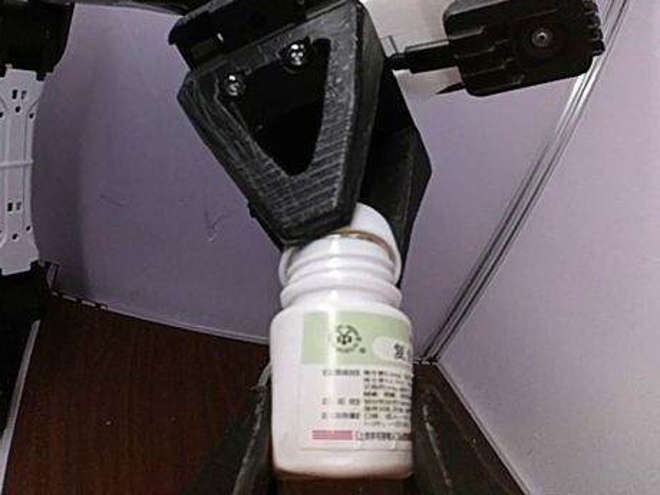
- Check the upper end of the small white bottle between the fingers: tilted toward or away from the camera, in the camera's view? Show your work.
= Ends: upper (340,204); lower (345,480)
Axis, lower to upper (right, down, forward): [0.00, -0.85, 0.52]
Result: away
